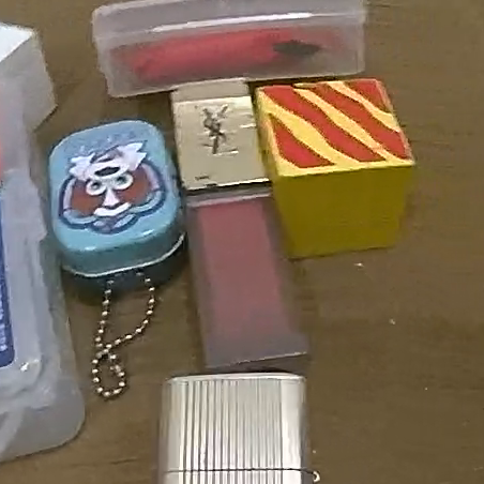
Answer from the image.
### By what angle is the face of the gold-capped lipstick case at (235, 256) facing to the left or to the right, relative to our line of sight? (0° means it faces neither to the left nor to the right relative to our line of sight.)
To the left by 2°.

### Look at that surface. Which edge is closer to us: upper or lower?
The lower edge.

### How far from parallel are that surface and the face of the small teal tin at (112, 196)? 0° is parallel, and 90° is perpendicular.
0°.

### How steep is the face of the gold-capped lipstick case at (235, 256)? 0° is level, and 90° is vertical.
2°.

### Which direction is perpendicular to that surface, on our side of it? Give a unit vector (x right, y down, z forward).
(-0.02, -0.58, -0.82)

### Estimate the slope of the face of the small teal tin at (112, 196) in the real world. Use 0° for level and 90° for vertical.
2°.

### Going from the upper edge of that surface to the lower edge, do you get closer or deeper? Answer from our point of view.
Closer.

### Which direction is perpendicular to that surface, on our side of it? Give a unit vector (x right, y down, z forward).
(-0.02, -0.58, -0.81)

